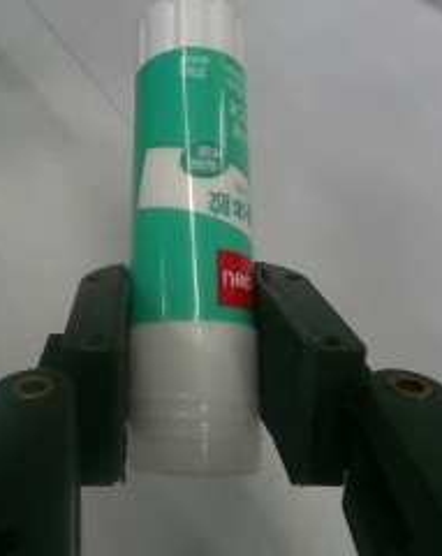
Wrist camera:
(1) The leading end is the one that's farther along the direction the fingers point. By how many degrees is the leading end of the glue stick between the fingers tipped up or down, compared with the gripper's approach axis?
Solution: up by 62 deg
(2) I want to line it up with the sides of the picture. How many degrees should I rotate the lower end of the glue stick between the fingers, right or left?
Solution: turn it right by 1 deg
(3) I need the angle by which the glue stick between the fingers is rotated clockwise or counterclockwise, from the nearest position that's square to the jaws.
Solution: clockwise by 2 deg
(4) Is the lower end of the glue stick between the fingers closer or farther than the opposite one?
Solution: closer
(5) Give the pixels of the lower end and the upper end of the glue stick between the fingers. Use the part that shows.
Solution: (185, 474) and (195, 0)
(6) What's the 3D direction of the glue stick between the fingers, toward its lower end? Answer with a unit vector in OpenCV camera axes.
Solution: (-0.01, 0.98, -0.18)
